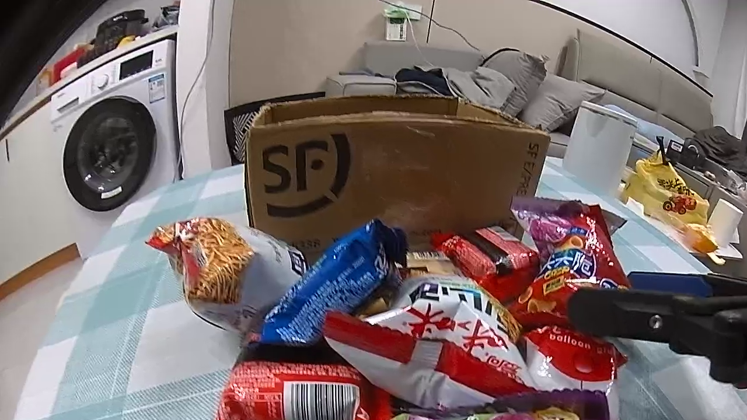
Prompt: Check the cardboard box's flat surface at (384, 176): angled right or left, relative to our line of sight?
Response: right

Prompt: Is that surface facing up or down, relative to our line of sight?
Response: down

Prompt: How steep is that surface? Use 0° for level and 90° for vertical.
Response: 90 deg

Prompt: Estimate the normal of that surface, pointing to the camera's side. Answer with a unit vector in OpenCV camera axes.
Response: [0.20, 0.39, -0.90]

